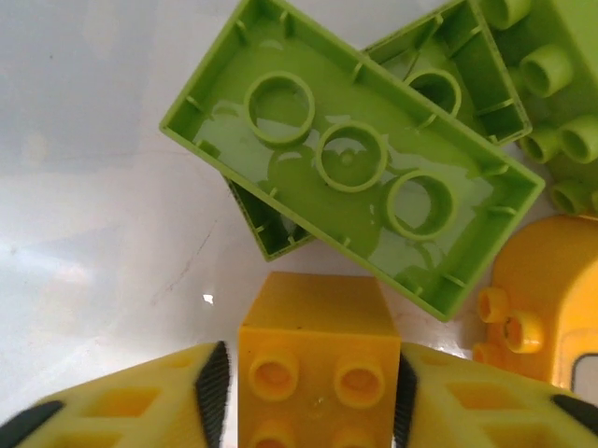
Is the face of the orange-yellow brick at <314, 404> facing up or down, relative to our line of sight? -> down
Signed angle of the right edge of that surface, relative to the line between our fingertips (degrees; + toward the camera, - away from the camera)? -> 2
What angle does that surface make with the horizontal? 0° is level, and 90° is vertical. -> 2 degrees
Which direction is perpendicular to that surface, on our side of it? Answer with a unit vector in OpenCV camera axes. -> [-0.05, 0.12, -0.99]
